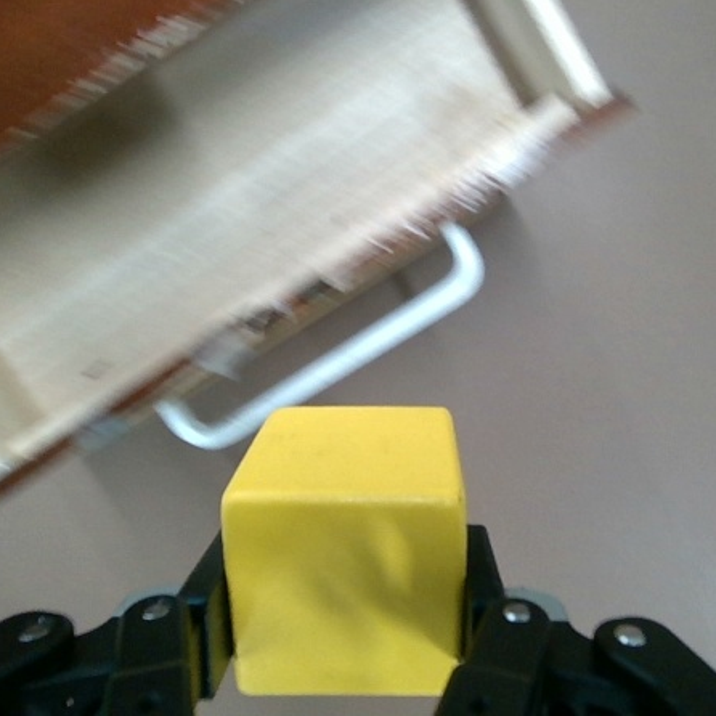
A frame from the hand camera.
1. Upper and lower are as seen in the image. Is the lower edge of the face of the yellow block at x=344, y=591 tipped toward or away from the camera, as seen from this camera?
away from the camera
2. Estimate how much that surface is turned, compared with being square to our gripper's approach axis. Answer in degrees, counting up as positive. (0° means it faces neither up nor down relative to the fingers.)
-5
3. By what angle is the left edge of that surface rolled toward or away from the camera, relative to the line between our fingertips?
away from the camera by 1 degree
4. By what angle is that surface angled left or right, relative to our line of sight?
left by 6 degrees
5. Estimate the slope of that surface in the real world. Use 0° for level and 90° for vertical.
6 degrees
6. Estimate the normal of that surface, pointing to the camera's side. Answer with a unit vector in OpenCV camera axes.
(-0.07, 0.24, -0.97)
